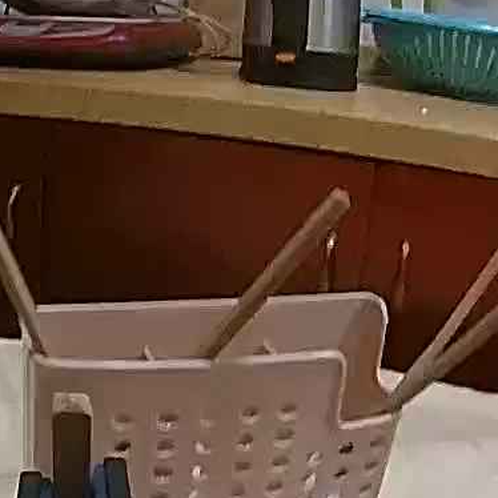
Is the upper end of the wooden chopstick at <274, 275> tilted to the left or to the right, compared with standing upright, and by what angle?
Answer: right by 32 degrees
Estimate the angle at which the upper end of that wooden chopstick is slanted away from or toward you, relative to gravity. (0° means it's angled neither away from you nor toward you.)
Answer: toward by 4 degrees
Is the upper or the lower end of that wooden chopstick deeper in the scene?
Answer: lower
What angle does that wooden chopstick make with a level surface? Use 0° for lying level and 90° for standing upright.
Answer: 58 degrees
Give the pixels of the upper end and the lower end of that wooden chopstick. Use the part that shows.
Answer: <346, 191> and <201, 358>
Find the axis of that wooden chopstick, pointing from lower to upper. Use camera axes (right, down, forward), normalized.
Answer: x=0.61, y=-0.72, z=-0.32
